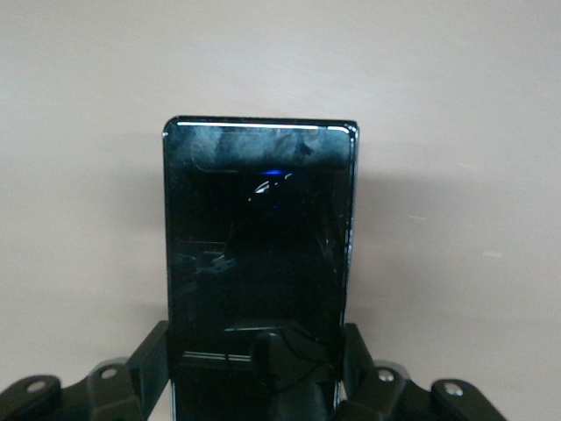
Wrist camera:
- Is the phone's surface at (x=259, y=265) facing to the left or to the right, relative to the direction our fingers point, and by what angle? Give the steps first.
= Normal (right, down, forward): (-0.07, 0.19, -0.98)
Fingers: (0.00, -0.11, 0.99)
Result: 4 degrees left
